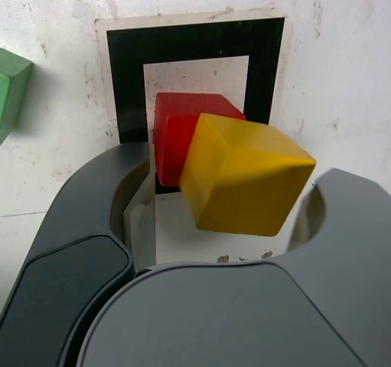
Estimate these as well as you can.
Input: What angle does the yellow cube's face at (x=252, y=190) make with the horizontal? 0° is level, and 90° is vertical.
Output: 8 degrees
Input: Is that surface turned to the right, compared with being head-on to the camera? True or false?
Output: true
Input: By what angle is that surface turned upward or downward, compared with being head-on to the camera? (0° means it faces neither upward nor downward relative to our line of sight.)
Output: down by 35 degrees
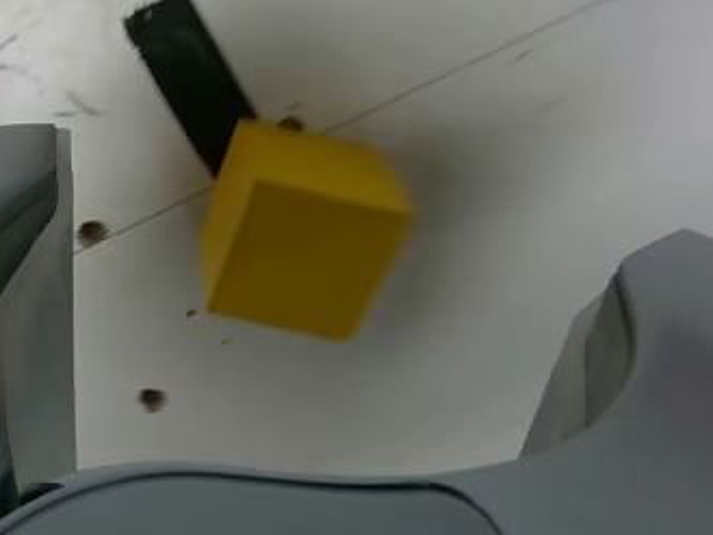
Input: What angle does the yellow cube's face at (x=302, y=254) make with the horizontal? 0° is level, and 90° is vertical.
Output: 2 degrees
